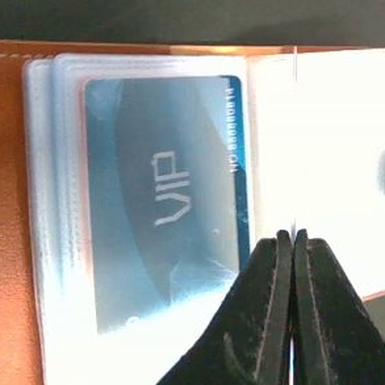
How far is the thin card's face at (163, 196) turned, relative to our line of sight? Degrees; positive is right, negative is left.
32
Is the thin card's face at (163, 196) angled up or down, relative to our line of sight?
Down.
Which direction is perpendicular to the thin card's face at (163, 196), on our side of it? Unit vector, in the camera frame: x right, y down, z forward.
x=0.57, y=0.12, z=-0.82
